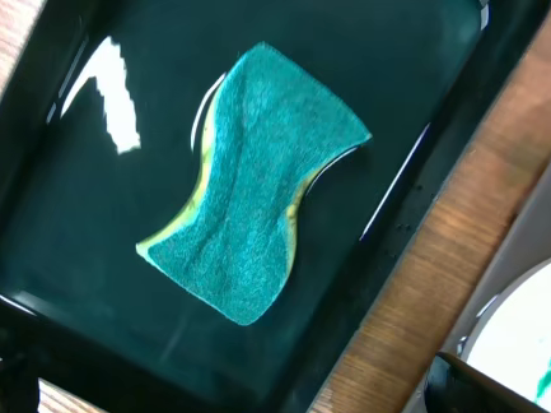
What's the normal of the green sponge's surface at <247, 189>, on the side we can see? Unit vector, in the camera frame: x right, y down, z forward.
[0.16, 0.10, -0.98]
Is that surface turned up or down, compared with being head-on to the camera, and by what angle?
down by 3 degrees
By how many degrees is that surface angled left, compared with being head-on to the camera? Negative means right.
-5
